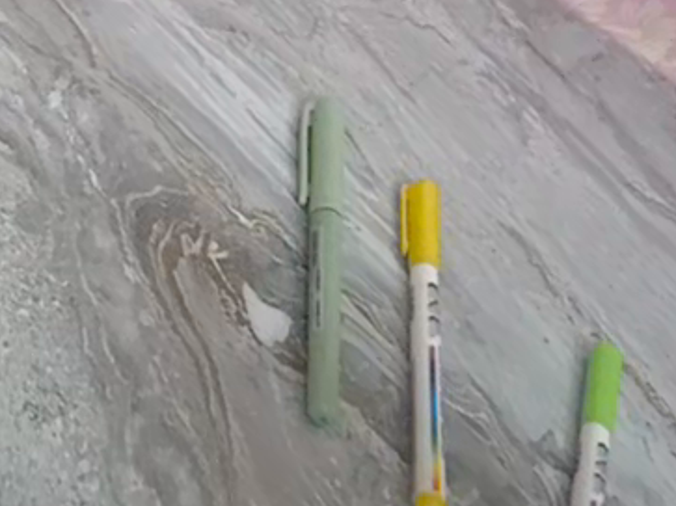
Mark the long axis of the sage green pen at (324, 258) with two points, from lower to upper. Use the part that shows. (323, 427) and (324, 97)
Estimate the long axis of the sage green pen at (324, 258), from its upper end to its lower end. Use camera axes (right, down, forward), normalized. (-0.02, 0.79, -0.62)
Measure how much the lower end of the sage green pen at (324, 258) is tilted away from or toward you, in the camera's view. 38° toward.
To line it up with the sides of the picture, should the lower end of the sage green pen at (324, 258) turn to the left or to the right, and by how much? 0°.
